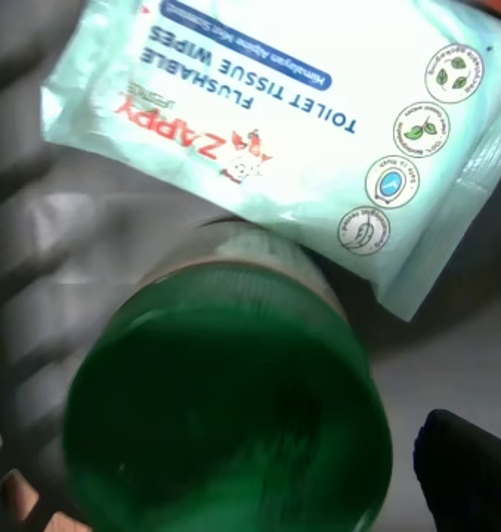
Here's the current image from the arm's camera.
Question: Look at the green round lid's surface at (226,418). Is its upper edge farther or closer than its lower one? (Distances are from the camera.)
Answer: Closer

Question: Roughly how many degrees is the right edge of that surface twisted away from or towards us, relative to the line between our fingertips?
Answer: Towards us by 8°

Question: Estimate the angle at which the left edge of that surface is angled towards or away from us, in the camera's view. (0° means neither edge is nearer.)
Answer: Away from us by 4°

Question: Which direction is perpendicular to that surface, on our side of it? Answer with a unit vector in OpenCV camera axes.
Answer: x=0.00, y=0.23, z=-0.97

